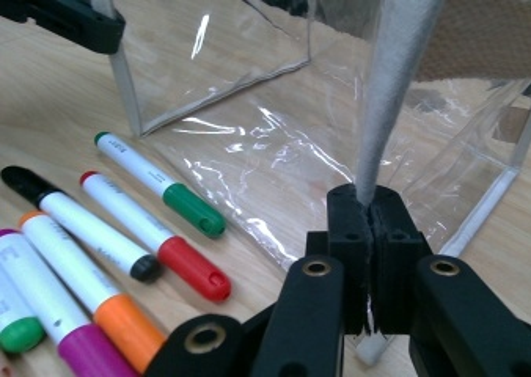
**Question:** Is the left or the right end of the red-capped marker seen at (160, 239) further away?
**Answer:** The left end

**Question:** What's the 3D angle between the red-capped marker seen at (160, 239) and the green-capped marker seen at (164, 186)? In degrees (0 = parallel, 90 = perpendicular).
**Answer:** 3 degrees

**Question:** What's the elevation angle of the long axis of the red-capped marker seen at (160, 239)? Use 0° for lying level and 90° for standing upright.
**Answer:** 1 degree

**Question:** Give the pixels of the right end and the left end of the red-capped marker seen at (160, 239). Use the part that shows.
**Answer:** (227, 297) and (84, 173)

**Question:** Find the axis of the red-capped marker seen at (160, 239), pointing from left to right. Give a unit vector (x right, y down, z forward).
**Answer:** [0.72, 0.48, -0.50]

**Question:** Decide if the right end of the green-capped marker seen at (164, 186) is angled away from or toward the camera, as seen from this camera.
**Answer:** Toward the camera

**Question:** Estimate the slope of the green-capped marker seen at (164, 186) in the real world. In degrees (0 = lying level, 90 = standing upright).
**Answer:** 2 degrees

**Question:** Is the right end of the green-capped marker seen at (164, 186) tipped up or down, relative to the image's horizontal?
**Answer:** Down

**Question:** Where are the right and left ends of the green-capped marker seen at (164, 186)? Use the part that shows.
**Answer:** (222, 232) and (98, 134)

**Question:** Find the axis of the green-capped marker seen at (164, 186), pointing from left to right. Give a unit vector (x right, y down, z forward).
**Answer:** [0.70, 0.46, -0.55]

